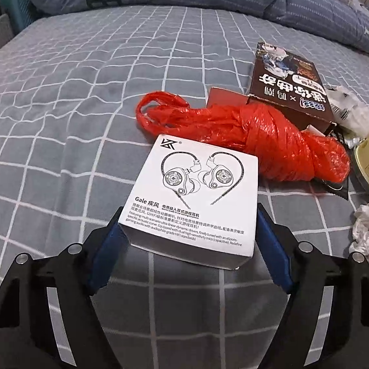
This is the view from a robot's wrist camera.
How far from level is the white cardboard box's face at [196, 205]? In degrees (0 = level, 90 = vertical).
6°
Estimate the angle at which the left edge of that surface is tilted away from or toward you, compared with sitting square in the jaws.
9° toward
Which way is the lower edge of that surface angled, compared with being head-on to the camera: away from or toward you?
toward
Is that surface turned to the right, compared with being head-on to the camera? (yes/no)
yes
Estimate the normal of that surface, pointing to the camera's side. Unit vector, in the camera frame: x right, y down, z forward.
(0.15, -0.50, -0.85)
